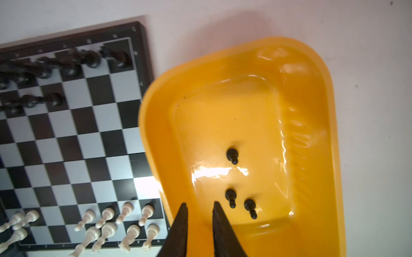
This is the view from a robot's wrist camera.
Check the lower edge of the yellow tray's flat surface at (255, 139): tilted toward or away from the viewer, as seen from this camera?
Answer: away
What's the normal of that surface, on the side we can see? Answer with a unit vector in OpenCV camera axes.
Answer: (-0.01, 0.21, -0.98)
